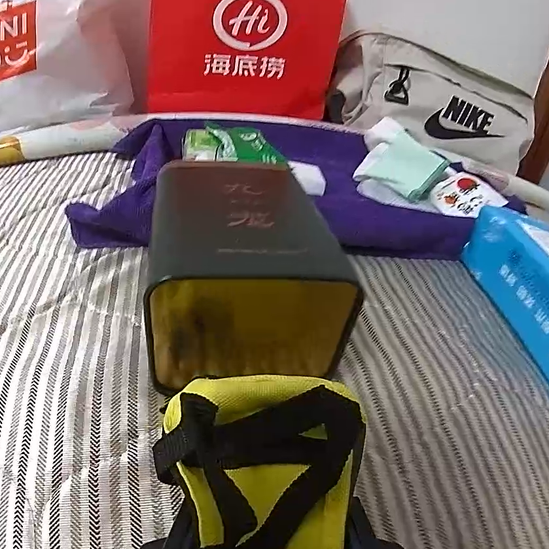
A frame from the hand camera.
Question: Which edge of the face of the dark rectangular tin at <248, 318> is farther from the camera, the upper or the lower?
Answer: Lower.

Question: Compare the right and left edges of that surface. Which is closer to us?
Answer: Left.

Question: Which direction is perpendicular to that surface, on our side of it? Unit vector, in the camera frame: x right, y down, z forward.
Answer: [0.18, 0.58, -0.79]

